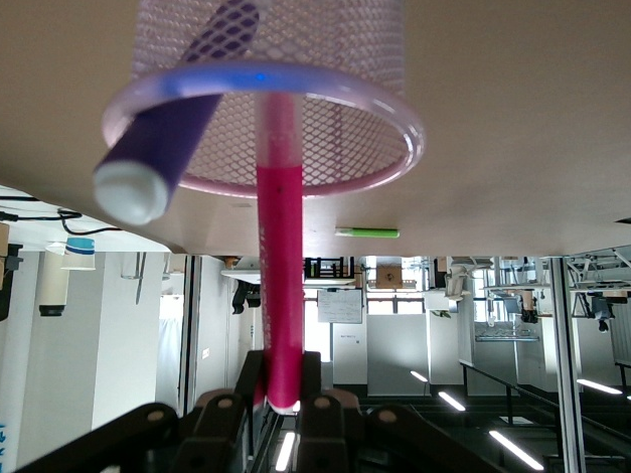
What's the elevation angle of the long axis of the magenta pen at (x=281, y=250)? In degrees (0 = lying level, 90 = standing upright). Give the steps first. Ends: upper (x=276, y=93); lower (x=286, y=412)
Axis, lower to upper (right, down, forward): [0.01, -0.92, -0.38]
Up: [-0.01, 0.99, -0.16]
Result: 59 degrees
